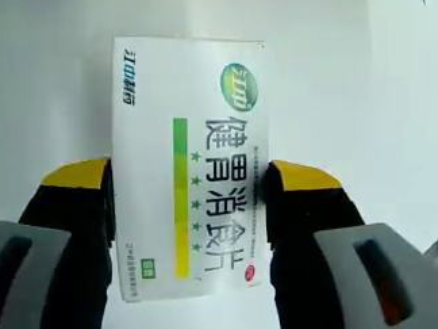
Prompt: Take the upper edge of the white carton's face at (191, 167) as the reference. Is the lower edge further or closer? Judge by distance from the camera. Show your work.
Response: Normal (right, down, forward): x=0.27, y=0.18, z=-0.94
Result: further

